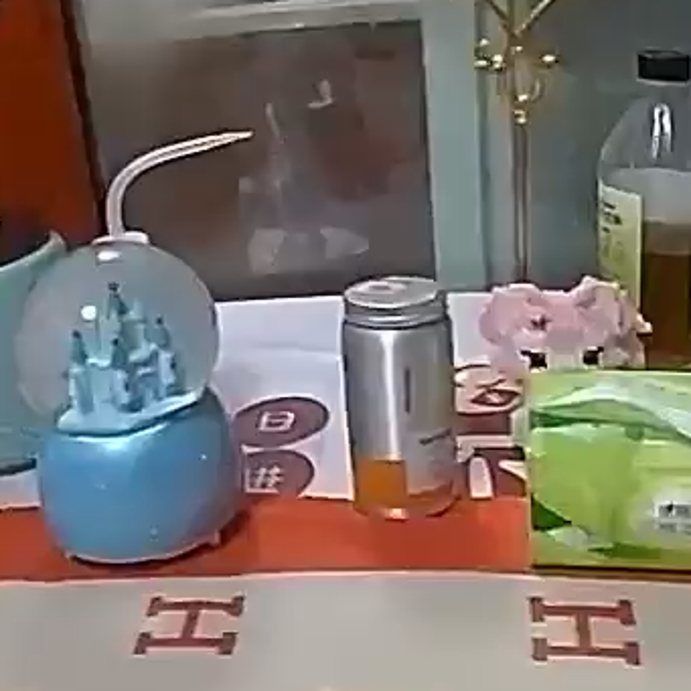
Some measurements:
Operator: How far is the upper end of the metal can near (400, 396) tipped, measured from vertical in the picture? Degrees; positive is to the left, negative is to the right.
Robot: 5
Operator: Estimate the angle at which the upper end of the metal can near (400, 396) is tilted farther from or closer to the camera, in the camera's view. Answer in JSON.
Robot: {"direction": "closer", "degrees": 19}
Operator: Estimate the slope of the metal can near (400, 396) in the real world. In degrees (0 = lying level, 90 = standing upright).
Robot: 83 degrees
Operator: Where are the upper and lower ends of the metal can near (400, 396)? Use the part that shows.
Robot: (390, 277) and (410, 516)
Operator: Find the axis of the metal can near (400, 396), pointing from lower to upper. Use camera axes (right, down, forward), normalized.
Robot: x=-0.10, y=-0.96, z=-0.28
